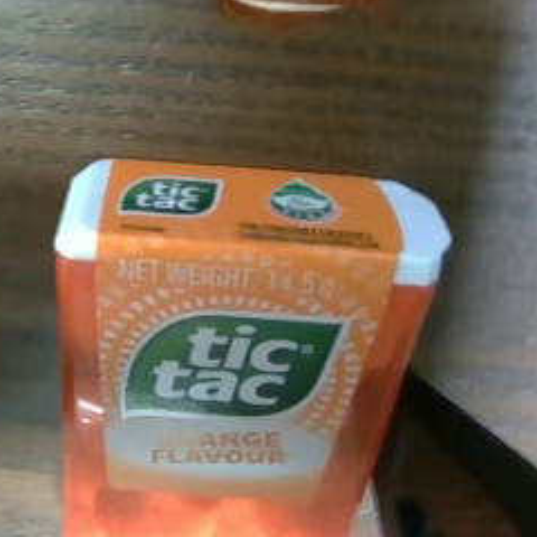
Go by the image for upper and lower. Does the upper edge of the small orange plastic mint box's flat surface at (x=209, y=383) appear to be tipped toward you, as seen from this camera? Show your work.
Normal (right, down, forward): (0.08, 0.62, -0.78)
Result: Yes.

